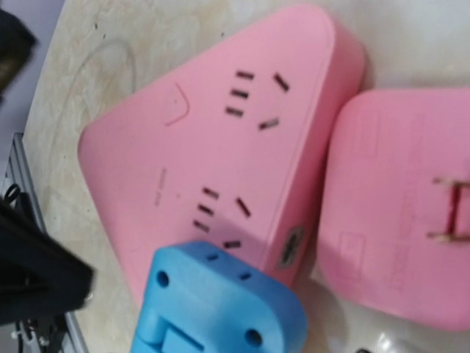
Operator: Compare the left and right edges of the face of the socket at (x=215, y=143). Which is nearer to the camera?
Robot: Right.
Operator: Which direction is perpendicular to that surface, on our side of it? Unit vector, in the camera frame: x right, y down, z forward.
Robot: [-0.57, -0.02, -0.82]
